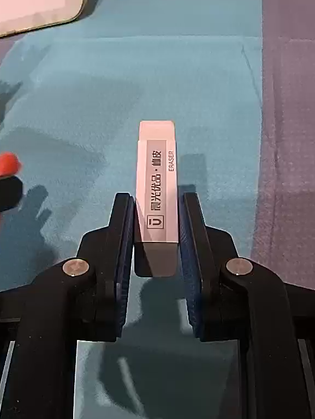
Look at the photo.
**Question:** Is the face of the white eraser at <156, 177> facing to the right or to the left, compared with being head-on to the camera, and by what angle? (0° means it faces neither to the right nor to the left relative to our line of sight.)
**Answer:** 0°

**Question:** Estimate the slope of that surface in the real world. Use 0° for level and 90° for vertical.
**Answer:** 11°

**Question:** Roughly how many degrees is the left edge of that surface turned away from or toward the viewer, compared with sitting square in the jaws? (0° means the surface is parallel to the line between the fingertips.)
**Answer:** 0°

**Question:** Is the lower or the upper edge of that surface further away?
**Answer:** the upper edge

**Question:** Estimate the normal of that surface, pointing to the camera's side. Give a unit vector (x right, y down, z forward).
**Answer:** (0.00, -0.38, -0.92)

